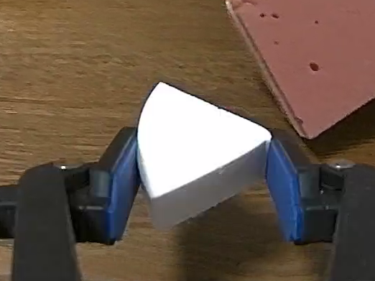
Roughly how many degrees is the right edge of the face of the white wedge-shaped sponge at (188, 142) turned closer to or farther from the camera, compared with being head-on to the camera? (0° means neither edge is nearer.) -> Closer to the camera by 10 deg
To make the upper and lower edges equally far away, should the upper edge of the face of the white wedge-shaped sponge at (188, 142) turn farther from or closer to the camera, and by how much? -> Turn it closer to the camera by 45 deg
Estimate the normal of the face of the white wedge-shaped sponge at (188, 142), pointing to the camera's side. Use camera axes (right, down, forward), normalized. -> (-0.13, -0.70, -0.70)
